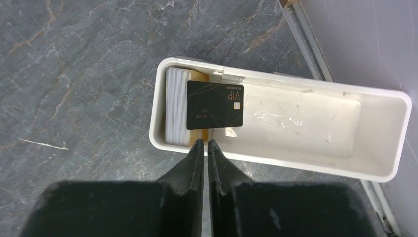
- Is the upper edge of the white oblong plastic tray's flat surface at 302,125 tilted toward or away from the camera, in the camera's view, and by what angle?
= 7° toward
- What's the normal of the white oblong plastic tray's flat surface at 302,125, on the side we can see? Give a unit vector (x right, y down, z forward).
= x=-0.03, y=0.08, z=-1.00
